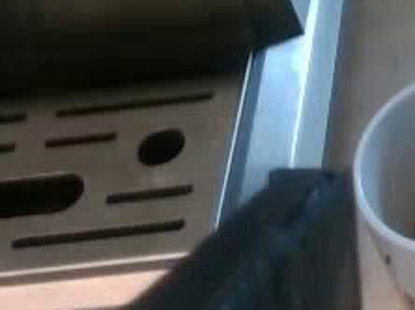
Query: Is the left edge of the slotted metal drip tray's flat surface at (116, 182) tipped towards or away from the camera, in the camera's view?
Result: Away.
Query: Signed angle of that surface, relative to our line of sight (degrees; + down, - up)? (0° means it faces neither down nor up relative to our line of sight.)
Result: -39
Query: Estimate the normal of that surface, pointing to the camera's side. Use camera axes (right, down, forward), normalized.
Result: (-0.32, -0.60, -0.73)
